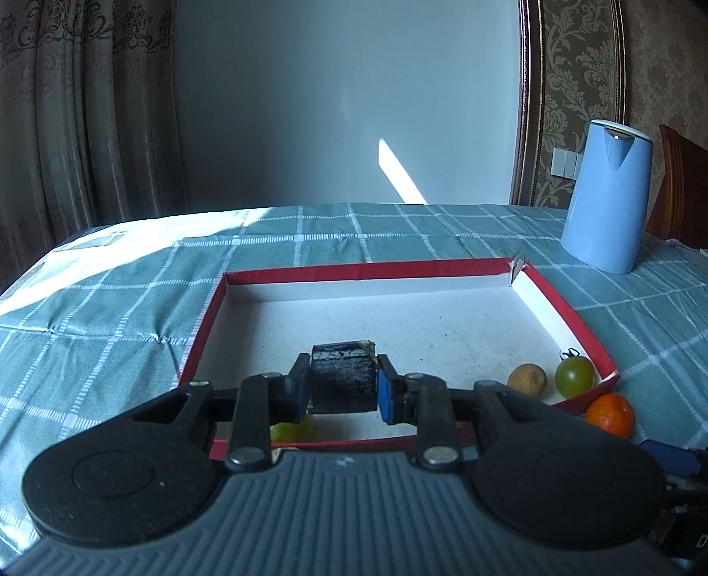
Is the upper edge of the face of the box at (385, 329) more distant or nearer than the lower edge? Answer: more distant
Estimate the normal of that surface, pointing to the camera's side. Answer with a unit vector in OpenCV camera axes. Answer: [0.02, -0.84, -0.55]
